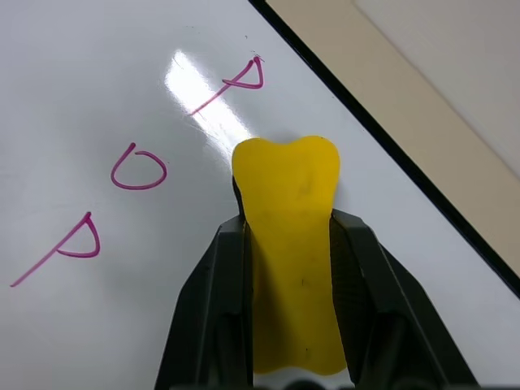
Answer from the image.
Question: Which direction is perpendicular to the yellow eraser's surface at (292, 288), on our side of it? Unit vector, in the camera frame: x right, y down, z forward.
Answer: x=0.00, y=-0.06, z=-1.00

